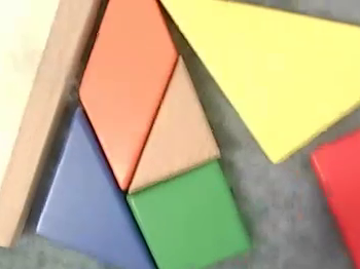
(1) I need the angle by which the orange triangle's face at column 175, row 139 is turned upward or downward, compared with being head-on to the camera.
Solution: upward by 4°
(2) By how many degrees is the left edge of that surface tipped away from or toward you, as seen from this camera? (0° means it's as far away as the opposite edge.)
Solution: away from me by 1°
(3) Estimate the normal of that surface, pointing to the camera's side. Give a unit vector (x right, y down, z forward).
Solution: [-0.01, -0.08, -1.00]
